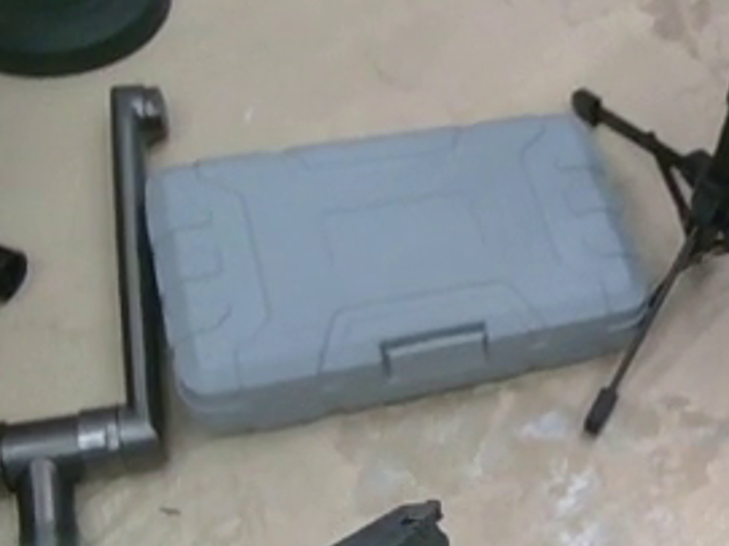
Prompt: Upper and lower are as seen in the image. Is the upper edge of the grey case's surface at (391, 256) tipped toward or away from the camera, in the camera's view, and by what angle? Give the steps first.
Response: Normal (right, down, forward): (-0.04, -0.54, -0.84)
Result: Away from the camera by 33 deg

